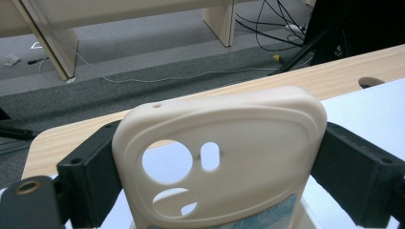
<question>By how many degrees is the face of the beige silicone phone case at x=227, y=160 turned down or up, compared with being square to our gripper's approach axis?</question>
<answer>Down by 6 degrees</answer>
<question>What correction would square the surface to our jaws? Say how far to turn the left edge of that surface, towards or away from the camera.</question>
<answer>Turn it away from the camera by 7 degrees</answer>
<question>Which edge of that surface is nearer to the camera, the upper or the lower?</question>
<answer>The upper edge</answer>
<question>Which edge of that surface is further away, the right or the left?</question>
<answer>The right edge</answer>
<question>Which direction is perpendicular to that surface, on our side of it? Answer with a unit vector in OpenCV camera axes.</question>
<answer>(0.13, 0.40, -0.91)</answer>
